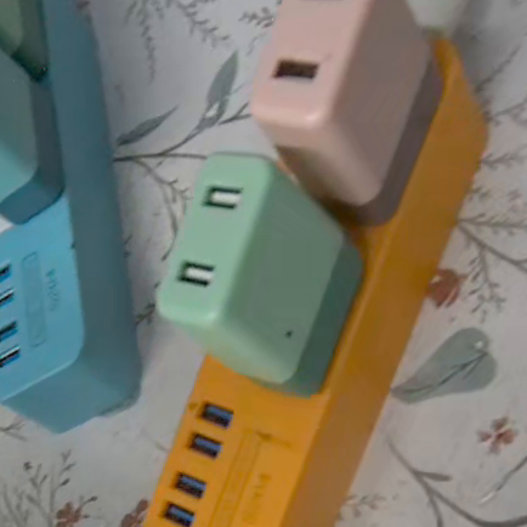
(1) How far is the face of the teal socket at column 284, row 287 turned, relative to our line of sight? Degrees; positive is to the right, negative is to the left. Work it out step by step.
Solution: Normal (right, down, forward): (0.69, 0.11, -0.71)
Result: 46
